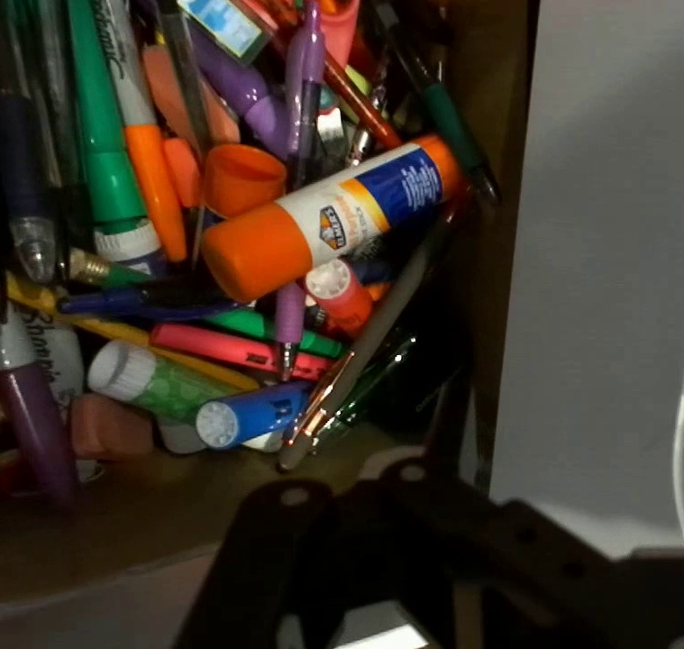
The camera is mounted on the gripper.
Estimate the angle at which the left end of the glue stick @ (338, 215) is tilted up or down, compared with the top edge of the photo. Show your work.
Ends: left (214, 276); right (454, 158)
Result: 26° down
